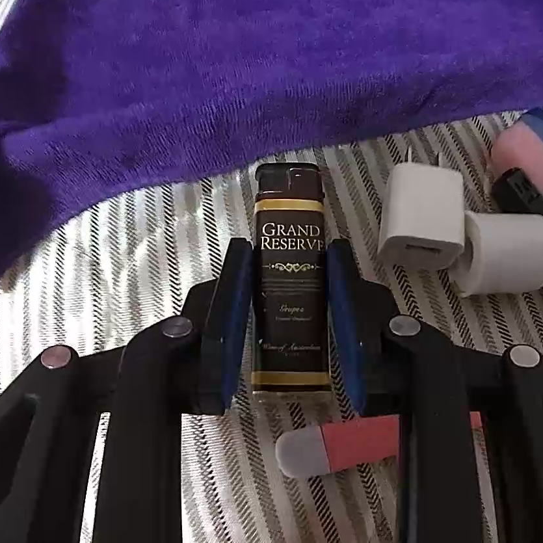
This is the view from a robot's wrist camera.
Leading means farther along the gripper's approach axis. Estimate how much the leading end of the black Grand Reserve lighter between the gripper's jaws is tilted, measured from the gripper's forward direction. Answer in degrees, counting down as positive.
-40

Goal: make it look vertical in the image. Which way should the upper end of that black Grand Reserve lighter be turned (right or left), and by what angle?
turn it 3 deg right

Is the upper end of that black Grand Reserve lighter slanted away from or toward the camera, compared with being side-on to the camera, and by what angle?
18 deg away

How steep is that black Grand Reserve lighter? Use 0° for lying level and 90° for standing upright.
1 deg

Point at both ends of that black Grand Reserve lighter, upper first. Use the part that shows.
x=283, y=162 and x=296, y=393

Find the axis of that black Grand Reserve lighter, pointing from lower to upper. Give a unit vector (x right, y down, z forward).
(-0.03, -0.95, 0.30)

